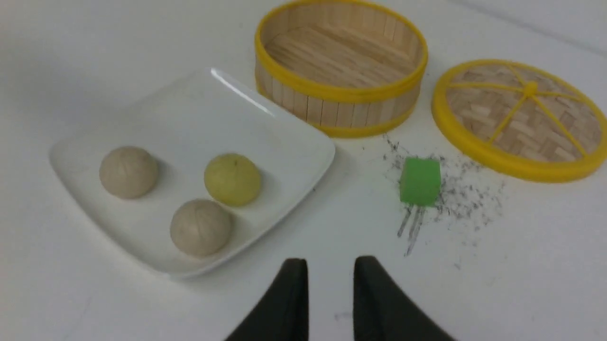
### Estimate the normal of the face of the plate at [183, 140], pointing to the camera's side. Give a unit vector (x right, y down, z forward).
(0.04, -0.68, -0.73)

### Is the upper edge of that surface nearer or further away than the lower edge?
Further away.

